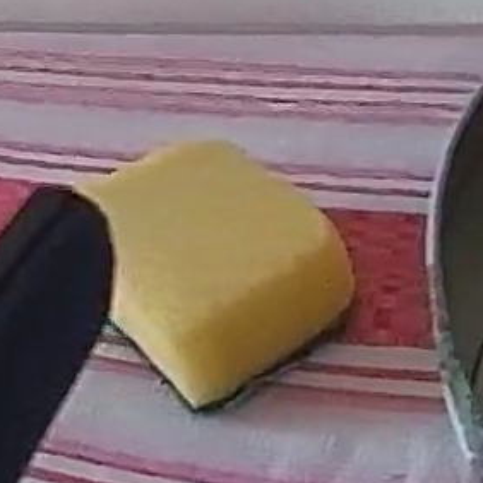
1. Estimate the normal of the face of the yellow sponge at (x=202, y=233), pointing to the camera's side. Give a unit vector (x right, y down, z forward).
x=-0.20, y=-0.74, z=-0.64
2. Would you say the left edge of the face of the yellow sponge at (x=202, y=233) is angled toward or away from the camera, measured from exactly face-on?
away
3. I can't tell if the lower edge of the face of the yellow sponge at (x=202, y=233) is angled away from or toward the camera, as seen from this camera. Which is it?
toward
